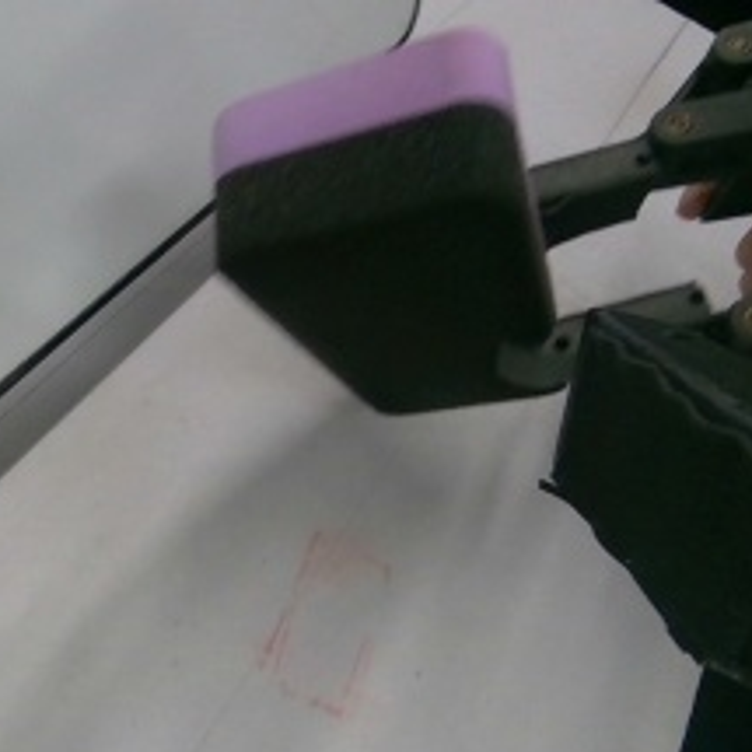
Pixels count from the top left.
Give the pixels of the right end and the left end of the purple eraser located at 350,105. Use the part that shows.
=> 506,57 and 208,148
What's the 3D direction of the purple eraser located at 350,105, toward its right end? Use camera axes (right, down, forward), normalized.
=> x=0.96, y=-0.13, z=-0.27
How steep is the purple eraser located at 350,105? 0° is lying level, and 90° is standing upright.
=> 41 deg.
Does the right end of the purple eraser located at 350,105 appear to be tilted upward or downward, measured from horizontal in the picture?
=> Up.
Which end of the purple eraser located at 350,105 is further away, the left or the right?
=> Left.
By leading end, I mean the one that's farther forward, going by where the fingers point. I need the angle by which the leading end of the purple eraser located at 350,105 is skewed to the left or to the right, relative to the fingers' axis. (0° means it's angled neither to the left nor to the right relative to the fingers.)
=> 65 deg left.
